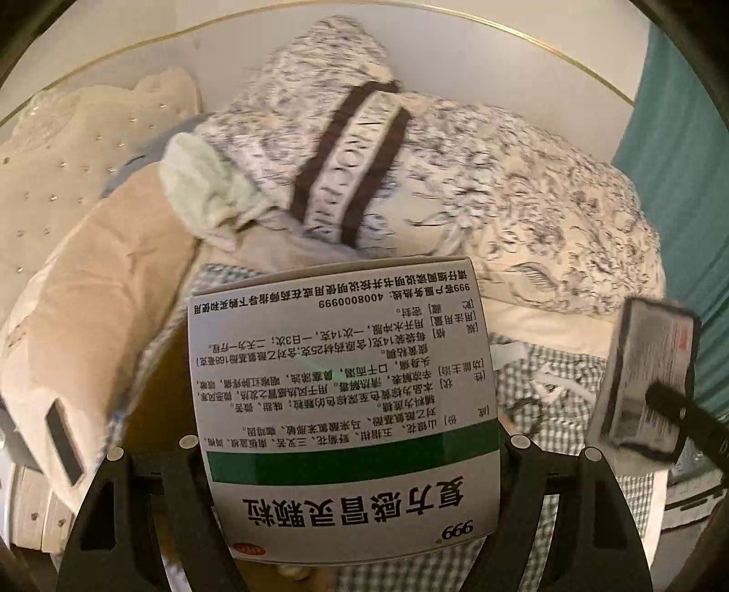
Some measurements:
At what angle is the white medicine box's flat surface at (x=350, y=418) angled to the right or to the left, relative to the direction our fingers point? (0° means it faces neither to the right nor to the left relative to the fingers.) 1° to the left.
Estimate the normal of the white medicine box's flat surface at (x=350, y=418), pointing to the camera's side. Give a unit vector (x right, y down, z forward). x=0.04, y=-0.30, z=-0.95
